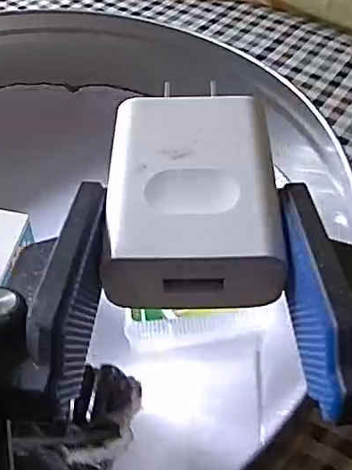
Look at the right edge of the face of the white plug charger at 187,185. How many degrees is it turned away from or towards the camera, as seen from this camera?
2 degrees towards the camera

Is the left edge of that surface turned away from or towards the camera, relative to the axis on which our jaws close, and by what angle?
1 degree away from the camera

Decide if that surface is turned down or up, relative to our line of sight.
up

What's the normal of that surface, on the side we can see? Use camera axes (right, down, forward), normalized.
x=-0.04, y=-0.51, z=-0.86

